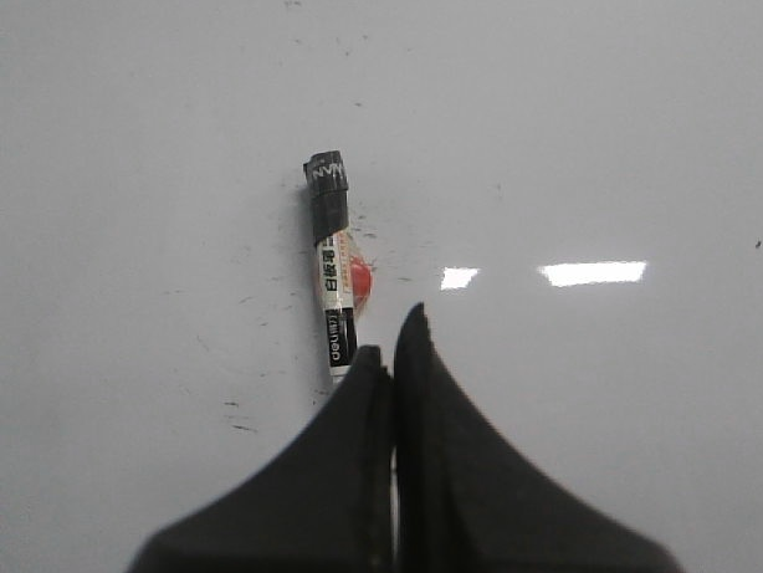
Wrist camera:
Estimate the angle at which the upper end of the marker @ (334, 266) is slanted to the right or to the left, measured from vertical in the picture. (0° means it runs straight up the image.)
Left by 5 degrees.
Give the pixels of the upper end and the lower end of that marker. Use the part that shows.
(325, 151) and (343, 381)
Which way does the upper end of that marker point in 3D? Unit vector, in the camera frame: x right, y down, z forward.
[-0.08, -1.00, -0.01]
